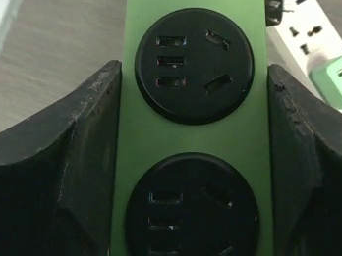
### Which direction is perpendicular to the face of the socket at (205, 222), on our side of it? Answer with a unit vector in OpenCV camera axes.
x=-0.13, y=-0.40, z=-0.91

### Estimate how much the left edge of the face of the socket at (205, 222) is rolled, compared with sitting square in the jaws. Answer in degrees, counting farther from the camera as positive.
4

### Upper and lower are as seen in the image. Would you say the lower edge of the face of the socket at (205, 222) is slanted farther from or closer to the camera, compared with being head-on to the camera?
Closer to the camera

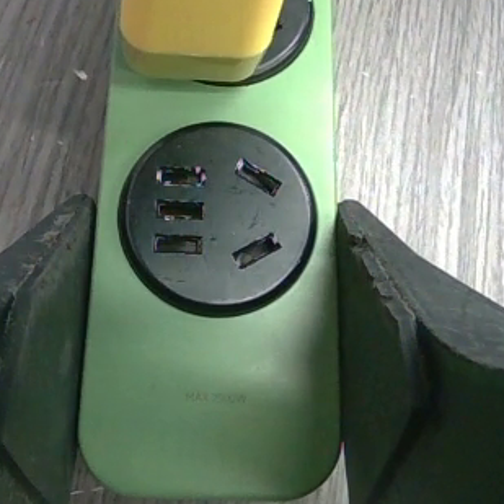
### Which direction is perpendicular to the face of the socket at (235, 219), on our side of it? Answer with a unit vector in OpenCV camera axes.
x=0.15, y=-0.18, z=-0.97

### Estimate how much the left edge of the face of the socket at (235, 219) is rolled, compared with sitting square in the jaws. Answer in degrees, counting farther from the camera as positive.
-6

